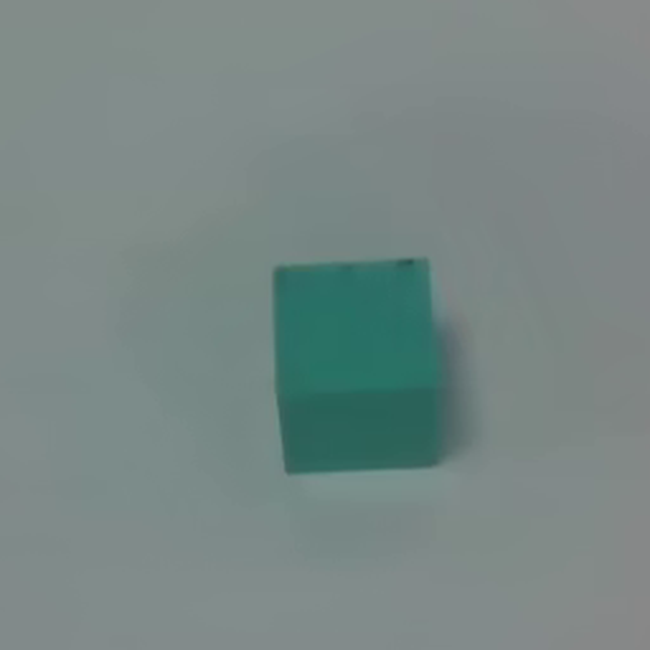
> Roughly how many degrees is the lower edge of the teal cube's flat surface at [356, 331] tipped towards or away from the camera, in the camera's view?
towards the camera by 33°
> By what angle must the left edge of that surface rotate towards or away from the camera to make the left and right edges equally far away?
turn it towards the camera by 3°
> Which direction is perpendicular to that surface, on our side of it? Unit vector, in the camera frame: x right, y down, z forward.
[-0.06, -0.55, -0.83]
